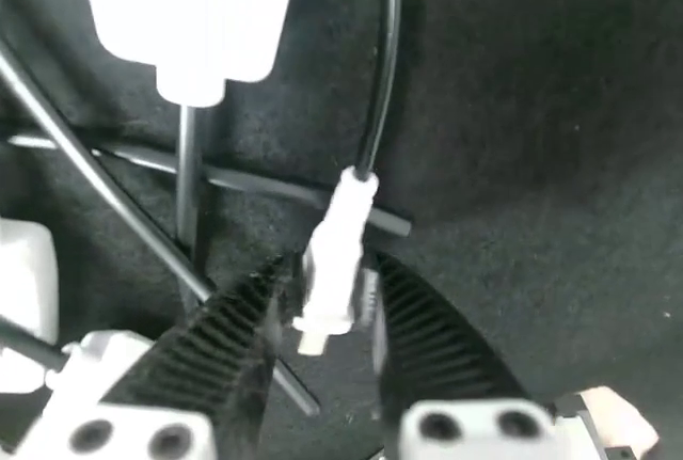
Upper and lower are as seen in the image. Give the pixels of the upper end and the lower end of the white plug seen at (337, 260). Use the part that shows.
(354, 168) and (318, 358)
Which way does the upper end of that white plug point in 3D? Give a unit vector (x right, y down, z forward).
(0.18, -0.94, -0.30)
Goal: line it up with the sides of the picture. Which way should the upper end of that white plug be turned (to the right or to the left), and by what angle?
Turn it 11 deg left
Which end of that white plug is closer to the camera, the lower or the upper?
Upper
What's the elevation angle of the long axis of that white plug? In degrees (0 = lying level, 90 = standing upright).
24 deg
